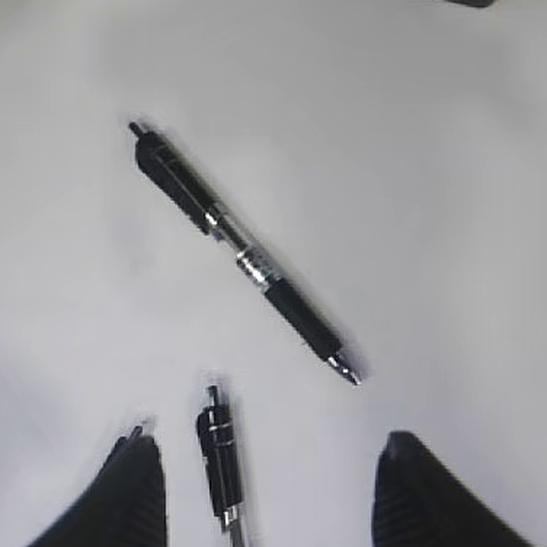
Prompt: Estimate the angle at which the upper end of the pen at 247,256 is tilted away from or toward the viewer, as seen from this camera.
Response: 11 deg away.

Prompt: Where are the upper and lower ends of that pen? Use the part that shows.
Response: 128,125 and 361,380

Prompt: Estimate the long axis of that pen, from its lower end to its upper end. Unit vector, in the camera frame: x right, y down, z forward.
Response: x=-0.67, y=-0.73, z=0.14

